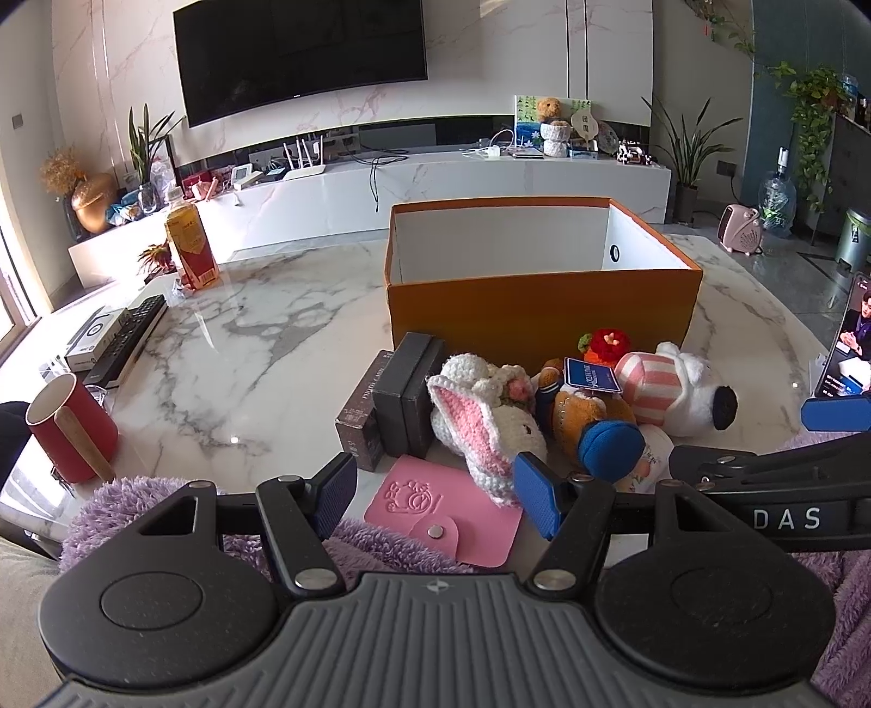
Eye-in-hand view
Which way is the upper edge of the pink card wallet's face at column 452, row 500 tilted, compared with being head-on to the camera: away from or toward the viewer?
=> away from the viewer
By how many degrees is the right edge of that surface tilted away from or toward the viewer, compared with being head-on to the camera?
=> 0°
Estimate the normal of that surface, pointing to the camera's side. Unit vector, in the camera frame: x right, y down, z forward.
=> (-0.03, -0.79, -0.61)
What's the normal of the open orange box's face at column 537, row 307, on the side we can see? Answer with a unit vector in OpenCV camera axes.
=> (0.08, 0.60, -0.79)
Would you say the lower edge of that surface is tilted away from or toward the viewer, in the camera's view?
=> away from the viewer
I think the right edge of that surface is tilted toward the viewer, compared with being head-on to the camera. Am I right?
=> nope
